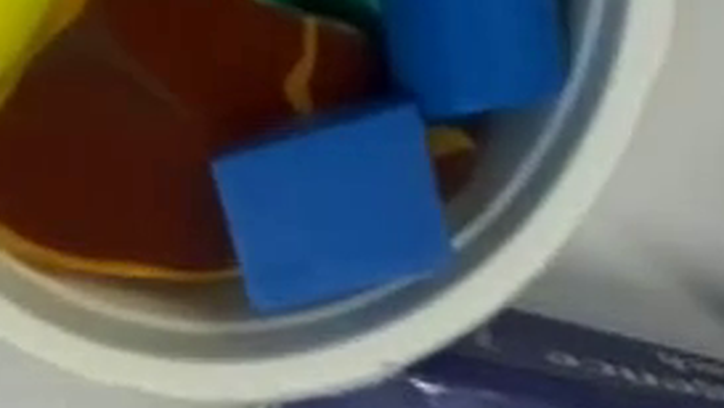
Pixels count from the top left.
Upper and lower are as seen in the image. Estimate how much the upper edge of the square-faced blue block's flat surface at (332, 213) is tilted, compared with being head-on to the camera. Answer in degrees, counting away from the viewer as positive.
-17
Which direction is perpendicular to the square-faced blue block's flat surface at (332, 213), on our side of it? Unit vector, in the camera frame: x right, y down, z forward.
x=0.10, y=0.29, z=-0.95
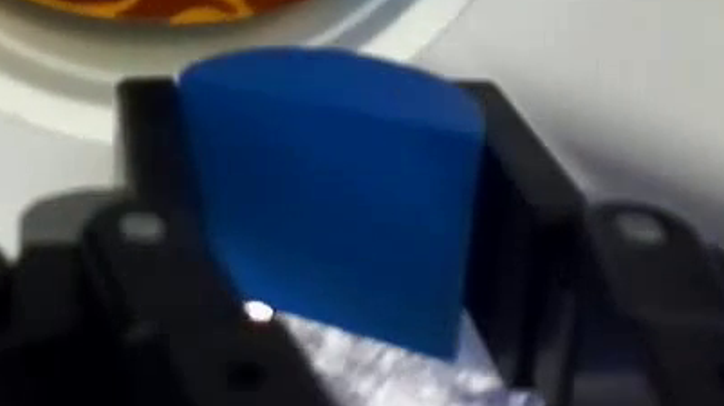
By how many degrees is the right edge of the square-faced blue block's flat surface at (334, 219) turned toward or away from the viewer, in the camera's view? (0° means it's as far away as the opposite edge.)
6° toward the viewer
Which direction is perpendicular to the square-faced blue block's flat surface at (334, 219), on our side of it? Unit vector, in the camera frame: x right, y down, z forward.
x=-0.08, y=0.25, z=-0.96
